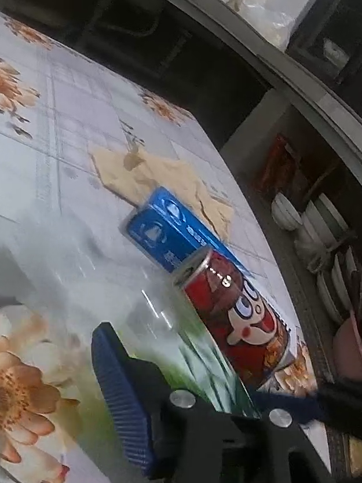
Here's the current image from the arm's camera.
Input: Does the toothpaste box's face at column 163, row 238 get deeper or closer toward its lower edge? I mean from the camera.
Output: deeper
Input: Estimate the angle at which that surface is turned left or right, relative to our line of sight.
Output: 12 deg left
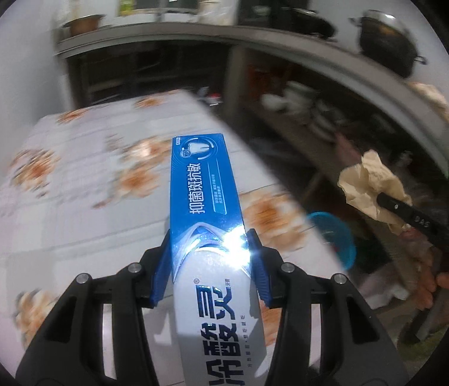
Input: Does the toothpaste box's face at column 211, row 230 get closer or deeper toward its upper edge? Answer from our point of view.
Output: deeper
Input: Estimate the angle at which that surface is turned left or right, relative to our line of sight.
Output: 2 deg right
